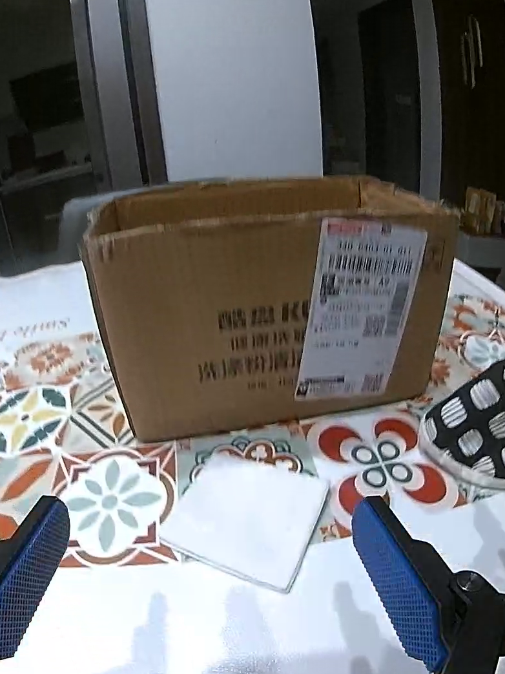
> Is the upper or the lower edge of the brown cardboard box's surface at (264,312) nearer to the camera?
upper
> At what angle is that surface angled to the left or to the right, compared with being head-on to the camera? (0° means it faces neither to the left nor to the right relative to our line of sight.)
right by 15°
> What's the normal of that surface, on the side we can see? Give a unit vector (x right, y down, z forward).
(0.21, 0.50, -0.84)
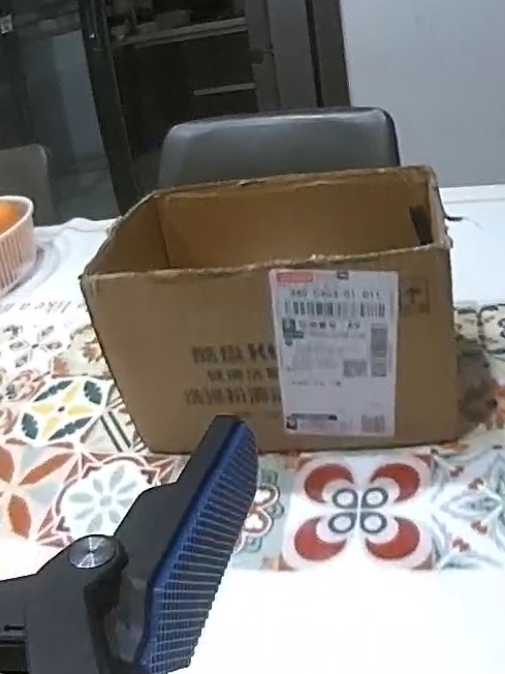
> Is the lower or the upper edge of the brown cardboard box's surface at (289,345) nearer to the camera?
upper
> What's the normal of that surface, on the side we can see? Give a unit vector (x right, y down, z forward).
(-0.18, 0.57, -0.80)
